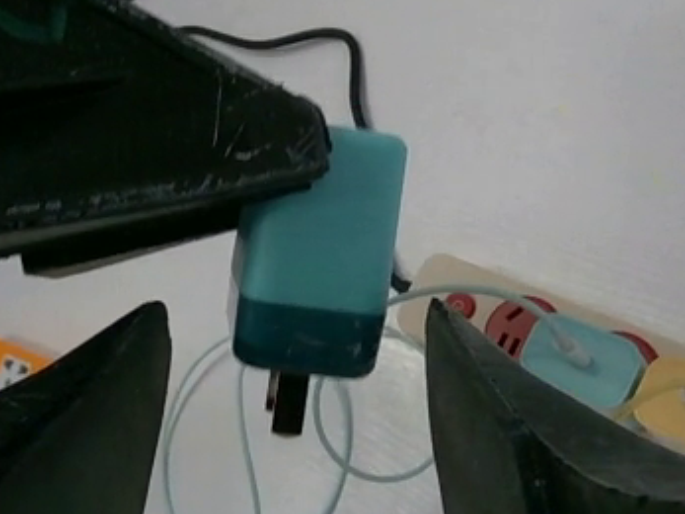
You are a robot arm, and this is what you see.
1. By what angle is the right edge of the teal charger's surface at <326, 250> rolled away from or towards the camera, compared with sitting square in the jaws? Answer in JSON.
{"direction": "away", "degrees": 6}
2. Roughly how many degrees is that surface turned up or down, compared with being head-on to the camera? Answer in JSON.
{"direction": "down", "degrees": 4}
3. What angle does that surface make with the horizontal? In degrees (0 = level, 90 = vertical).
47 degrees
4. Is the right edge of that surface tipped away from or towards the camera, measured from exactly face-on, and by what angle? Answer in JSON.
{"direction": "away", "degrees": 5}
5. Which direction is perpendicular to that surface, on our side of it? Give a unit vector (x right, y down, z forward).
x=0.11, y=0.09, z=-0.99
